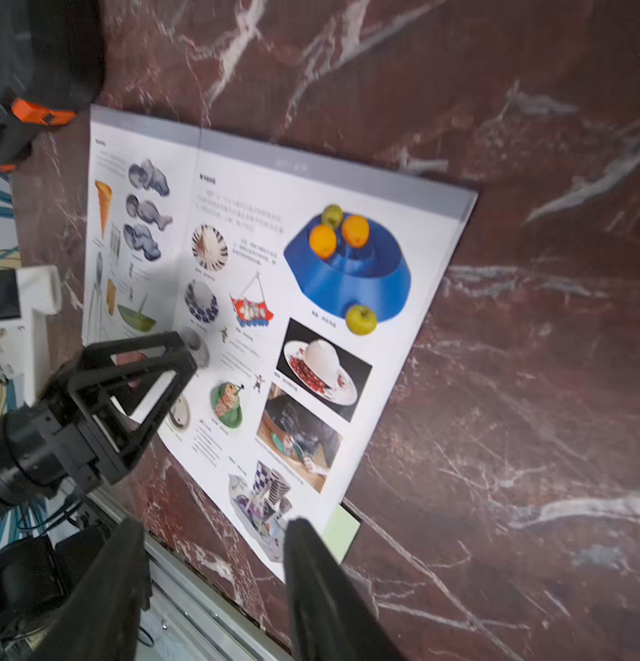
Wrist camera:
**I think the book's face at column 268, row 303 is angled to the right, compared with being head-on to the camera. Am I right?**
no

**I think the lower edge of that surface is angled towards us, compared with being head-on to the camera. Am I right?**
no

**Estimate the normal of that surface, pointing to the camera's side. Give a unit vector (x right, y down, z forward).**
[-0.52, 0.17, -0.84]

